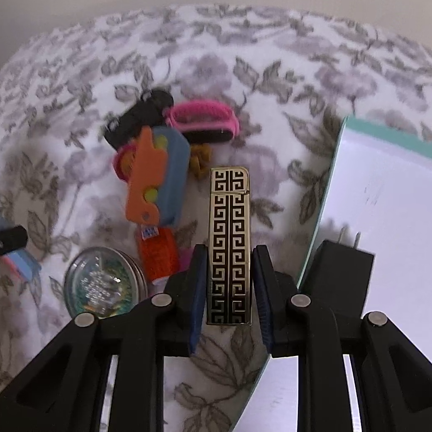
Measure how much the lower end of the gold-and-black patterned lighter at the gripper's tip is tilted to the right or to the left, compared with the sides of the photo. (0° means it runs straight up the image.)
0 deg

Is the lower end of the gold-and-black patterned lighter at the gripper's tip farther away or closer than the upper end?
closer

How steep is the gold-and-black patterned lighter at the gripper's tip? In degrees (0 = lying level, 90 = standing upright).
5 deg

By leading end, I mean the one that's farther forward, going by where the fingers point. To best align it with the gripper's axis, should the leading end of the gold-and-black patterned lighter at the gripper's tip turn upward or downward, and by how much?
turn it downward by 45 deg

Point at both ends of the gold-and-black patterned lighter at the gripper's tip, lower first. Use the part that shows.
(228, 324) and (229, 166)

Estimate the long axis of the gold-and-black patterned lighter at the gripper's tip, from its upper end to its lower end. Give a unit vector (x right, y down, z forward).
x=-0.03, y=0.92, z=-0.39

